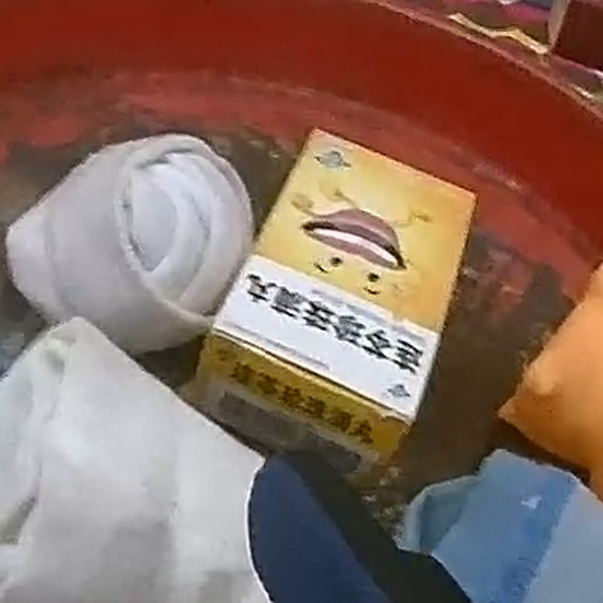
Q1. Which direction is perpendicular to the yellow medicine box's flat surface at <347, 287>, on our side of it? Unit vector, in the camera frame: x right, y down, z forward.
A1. x=0.27, y=-0.66, z=-0.70

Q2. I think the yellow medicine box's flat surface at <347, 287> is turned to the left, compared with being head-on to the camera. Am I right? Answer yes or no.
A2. No

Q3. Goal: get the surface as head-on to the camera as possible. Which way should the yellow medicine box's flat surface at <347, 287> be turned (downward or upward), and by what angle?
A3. Turn it downward by 45 degrees

